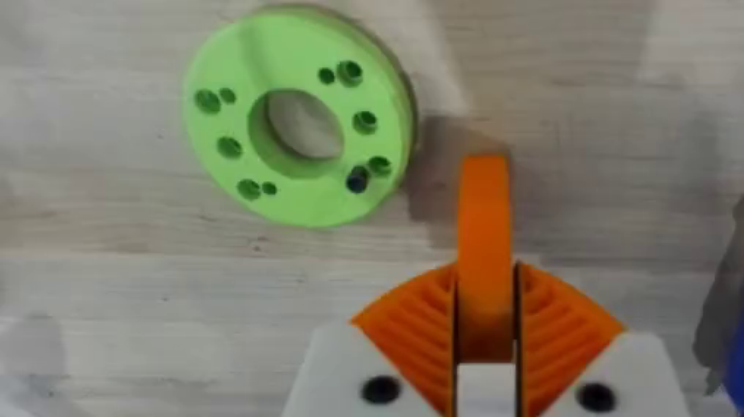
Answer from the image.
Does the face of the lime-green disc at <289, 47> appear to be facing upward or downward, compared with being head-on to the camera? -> down
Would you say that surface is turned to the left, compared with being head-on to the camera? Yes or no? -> yes
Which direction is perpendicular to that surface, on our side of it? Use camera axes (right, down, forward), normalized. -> (-0.18, 0.48, -0.86)
